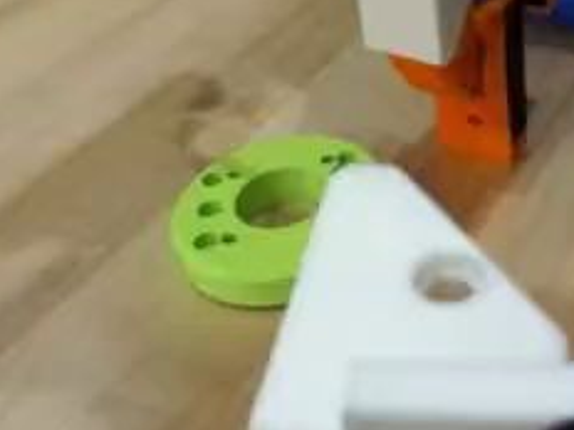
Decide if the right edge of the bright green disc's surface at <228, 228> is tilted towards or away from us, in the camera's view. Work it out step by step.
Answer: Normal (right, down, forward): [-0.18, -0.72, -0.67]
Result: towards
